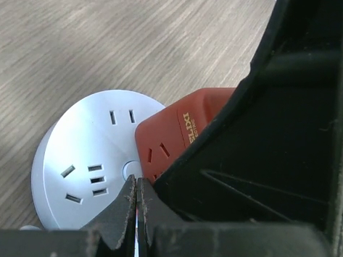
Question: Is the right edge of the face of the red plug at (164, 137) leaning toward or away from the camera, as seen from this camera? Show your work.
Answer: Normal (right, down, forward): [-0.77, 0.07, -0.64]
Result: toward the camera

